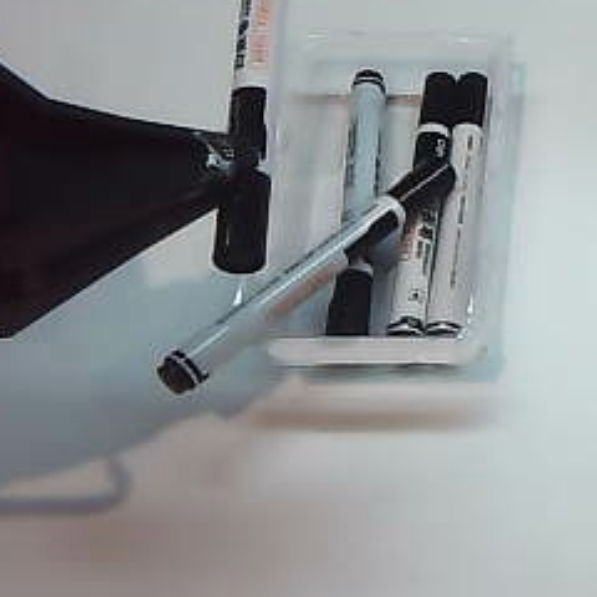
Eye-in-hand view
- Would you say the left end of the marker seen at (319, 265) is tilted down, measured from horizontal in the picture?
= Yes
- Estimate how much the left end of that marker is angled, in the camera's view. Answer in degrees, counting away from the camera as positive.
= -21
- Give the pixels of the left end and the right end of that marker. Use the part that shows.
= (167, 387) and (458, 155)
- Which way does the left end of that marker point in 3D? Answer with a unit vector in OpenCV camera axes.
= (-0.72, 0.62, -0.32)
